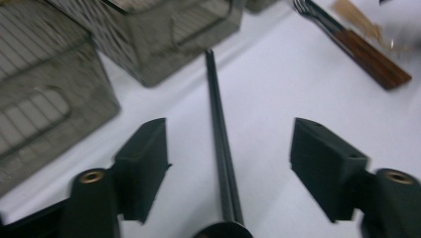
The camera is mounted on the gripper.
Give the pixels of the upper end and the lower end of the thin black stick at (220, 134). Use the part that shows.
(208, 49) and (233, 224)
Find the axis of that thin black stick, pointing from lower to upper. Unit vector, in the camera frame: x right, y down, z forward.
[-0.10, -0.84, 0.54]
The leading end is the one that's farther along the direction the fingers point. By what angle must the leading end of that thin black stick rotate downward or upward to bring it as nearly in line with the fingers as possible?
turn it down by 40 degrees
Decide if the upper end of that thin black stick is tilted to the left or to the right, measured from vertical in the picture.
left
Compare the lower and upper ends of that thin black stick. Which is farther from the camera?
upper
